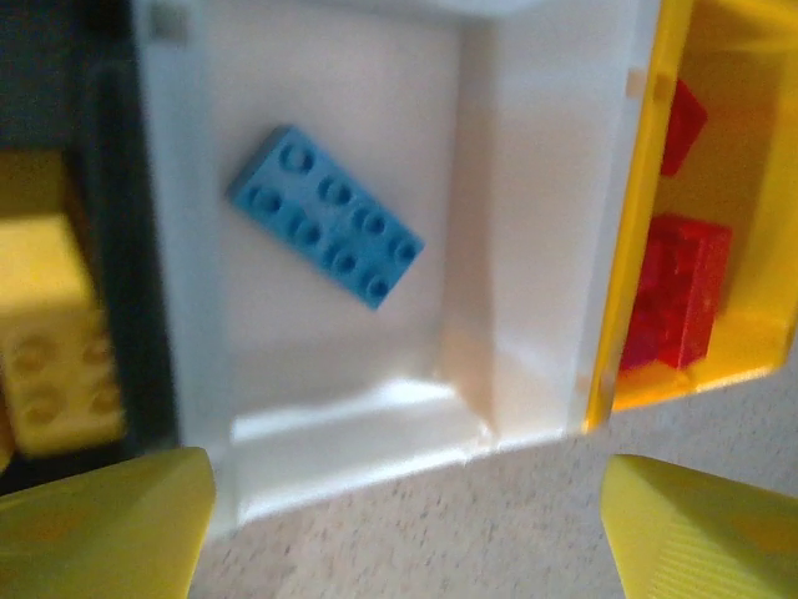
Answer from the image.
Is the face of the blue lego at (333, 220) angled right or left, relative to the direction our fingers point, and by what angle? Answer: 29° right
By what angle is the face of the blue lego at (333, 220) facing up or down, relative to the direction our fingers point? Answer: 11° up
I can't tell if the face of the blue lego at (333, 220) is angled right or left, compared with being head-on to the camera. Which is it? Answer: right
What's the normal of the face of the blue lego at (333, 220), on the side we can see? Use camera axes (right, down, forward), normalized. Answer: [0.46, 0.24, -0.85]
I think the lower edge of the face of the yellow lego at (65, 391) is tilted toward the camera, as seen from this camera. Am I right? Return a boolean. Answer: false
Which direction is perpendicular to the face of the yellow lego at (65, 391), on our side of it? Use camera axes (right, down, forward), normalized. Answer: [0.40, 0.38, -0.83]
